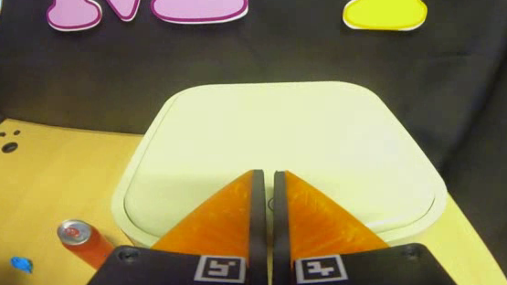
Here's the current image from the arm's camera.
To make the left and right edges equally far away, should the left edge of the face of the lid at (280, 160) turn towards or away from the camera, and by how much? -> 0 deg
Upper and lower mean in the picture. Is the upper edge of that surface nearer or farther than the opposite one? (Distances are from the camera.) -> farther
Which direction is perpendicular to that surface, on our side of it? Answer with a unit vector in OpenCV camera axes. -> x=-0.04, y=-0.78, z=-0.62
